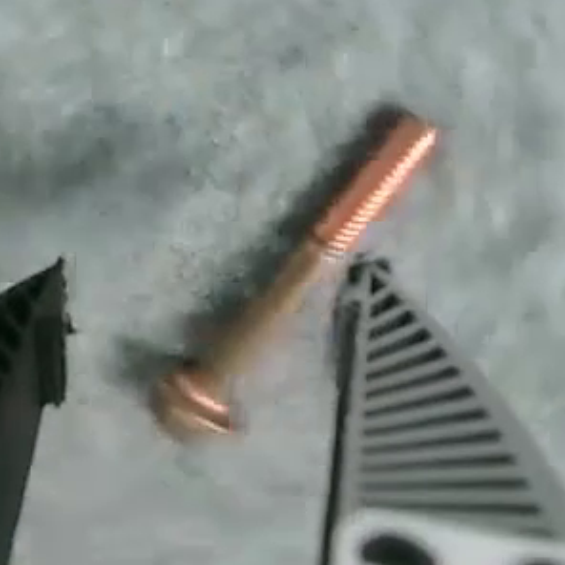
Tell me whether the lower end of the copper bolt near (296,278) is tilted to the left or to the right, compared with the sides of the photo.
Left

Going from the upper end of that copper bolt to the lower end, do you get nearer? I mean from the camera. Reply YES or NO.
NO

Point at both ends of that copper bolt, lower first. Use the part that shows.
(168,431) and (427,122)

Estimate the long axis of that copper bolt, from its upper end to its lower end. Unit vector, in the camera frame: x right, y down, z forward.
[-0.60, 0.73, 0.32]

